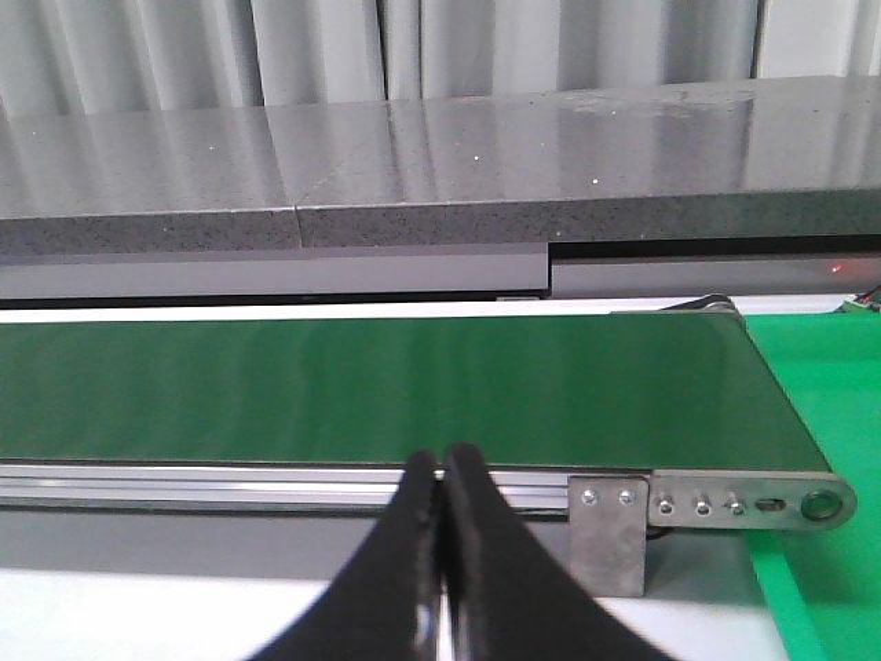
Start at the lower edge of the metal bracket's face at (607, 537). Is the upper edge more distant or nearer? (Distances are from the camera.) nearer
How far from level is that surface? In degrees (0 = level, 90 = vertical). 87 degrees
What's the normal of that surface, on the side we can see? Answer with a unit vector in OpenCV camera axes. (-0.16, 0.44, -0.89)
